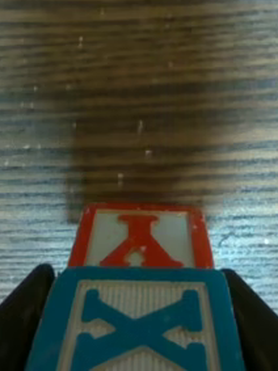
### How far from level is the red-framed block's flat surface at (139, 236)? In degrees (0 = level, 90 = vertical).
88 deg

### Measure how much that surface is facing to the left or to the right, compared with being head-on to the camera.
right by 1 deg

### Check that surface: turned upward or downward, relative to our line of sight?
up

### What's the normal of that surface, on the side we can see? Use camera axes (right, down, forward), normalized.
(0.01, -0.90, -0.44)

